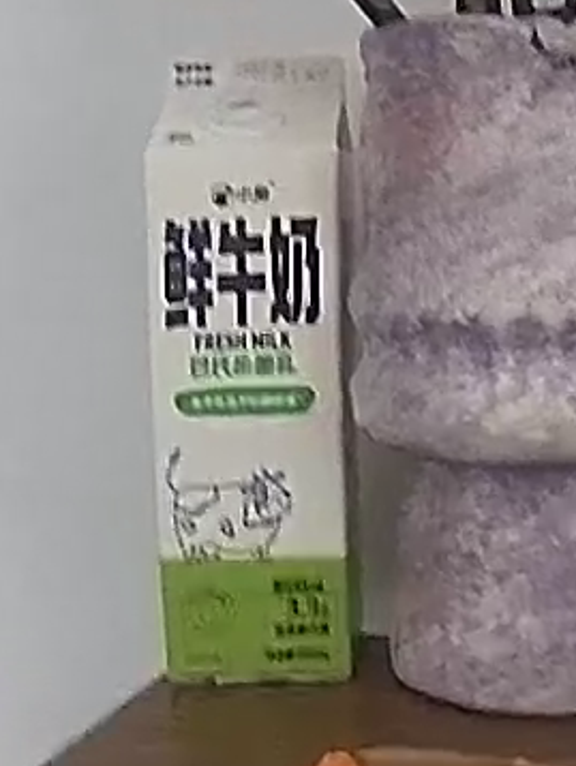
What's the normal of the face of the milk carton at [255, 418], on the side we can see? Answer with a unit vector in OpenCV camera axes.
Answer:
x=-0.14, y=0.11, z=-0.98
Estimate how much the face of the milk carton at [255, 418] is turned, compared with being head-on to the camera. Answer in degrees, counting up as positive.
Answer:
-8
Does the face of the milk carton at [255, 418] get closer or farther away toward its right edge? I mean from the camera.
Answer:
Closer.
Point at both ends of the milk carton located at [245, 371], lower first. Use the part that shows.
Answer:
[262, 685] and [241, 58]
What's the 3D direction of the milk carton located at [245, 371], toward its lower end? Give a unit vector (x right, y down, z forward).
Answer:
x=0.04, y=0.99, z=0.11
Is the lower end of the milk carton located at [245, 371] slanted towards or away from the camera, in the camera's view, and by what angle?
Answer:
Away by 6°.
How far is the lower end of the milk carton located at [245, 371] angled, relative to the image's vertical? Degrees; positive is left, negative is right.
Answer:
-2
